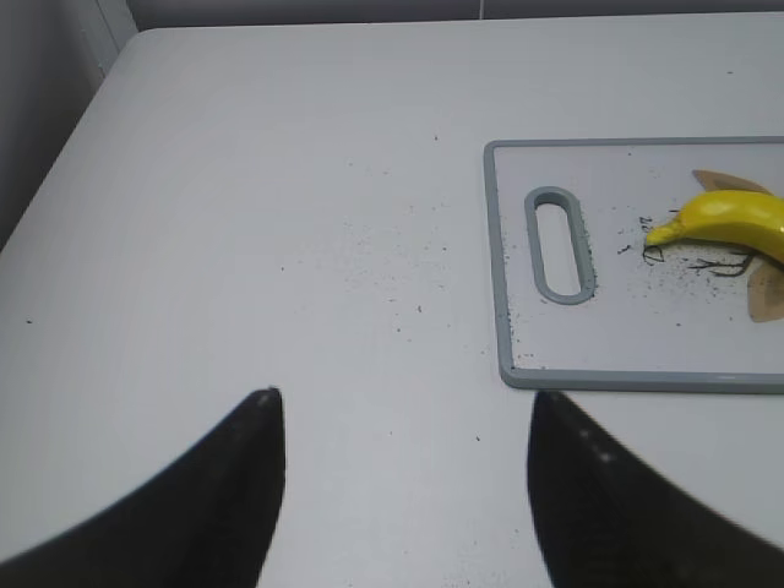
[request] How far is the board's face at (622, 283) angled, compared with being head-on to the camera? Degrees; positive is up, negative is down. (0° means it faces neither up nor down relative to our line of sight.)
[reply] 39
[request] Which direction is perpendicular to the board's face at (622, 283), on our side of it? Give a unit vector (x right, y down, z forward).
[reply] (-0.06, -0.60, -0.80)
